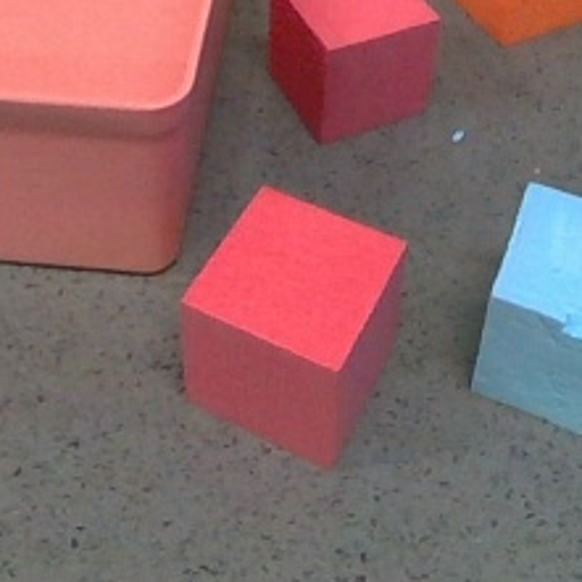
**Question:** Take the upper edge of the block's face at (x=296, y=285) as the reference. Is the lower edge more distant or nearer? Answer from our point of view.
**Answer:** nearer

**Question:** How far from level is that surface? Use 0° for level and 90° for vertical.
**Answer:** 2°

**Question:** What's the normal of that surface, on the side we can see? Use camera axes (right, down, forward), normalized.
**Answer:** (0.04, -0.60, -0.80)

